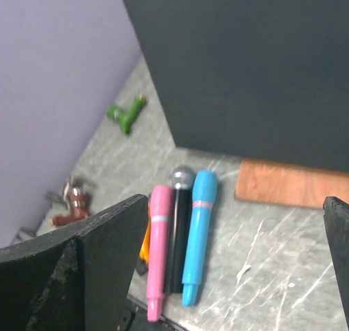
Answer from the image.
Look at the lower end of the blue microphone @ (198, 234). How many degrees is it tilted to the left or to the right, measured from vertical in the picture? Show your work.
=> Ends: lower (188, 306); upper (208, 169)
Result: 8 degrees left.
